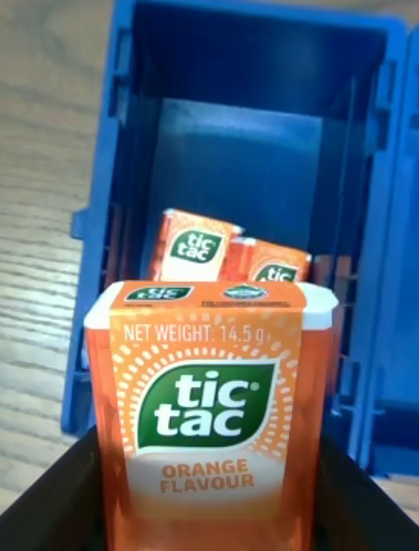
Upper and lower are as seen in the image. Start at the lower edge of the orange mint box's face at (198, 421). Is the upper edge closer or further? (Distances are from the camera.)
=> Closer
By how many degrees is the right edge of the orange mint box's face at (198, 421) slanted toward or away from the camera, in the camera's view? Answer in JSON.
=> {"direction": "away", "degrees": 2}
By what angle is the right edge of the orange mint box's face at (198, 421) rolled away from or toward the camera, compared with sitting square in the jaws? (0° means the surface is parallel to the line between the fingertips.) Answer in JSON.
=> {"direction": "away", "degrees": 6}
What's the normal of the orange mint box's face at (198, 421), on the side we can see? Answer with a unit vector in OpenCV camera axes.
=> (0.05, 0.21, -0.98)
